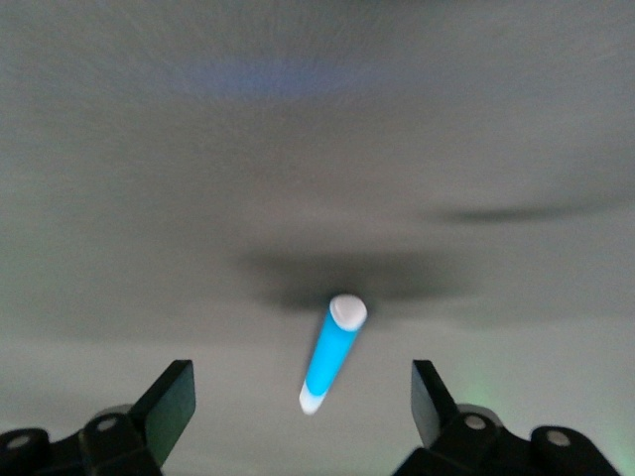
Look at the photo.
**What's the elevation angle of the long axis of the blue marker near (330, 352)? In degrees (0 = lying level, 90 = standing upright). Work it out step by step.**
Ends: upper (354, 295); lower (303, 412)
Axis, lower to upper (right, down, forward): [0.15, -0.64, -0.75]
Up: [-0.10, 0.75, -0.65]
Result: 0 degrees.

